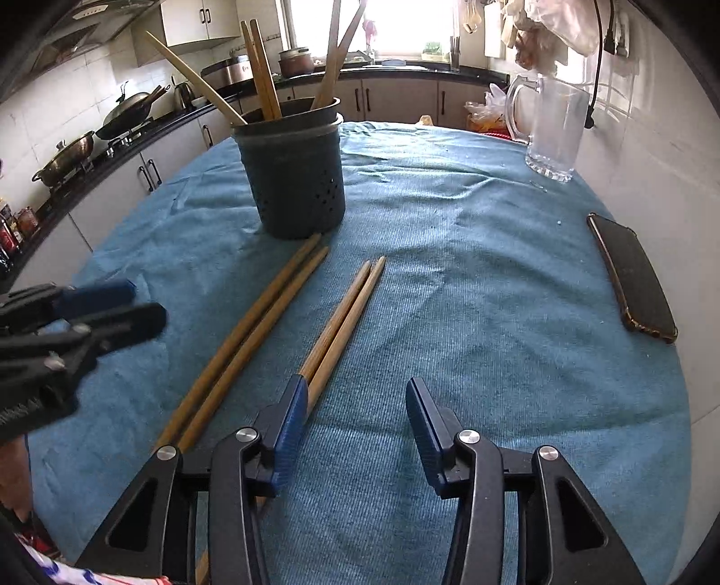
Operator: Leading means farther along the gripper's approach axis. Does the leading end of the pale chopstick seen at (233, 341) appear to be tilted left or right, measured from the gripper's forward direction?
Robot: Right
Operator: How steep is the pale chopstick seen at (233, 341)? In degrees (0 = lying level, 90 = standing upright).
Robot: 0°
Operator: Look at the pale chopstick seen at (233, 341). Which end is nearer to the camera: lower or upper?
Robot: The lower end
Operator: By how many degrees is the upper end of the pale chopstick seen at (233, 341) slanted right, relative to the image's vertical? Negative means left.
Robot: 36
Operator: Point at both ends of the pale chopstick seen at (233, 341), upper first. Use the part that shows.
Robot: (319, 234) and (160, 453)
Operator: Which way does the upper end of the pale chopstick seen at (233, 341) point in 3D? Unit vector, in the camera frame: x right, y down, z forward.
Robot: (0.42, -0.70, 0.58)
